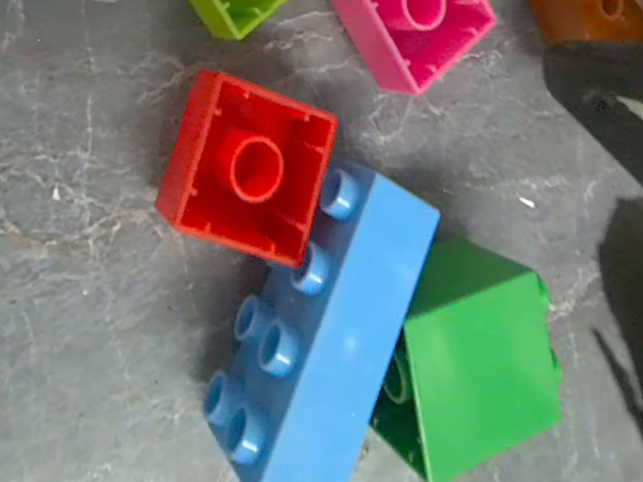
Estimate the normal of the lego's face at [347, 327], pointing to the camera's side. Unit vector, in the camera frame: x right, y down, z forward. (0.43, 0.24, -0.87)
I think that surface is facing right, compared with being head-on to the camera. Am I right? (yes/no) yes
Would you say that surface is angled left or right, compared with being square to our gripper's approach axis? right
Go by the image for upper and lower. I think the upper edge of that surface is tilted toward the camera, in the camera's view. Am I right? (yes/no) yes
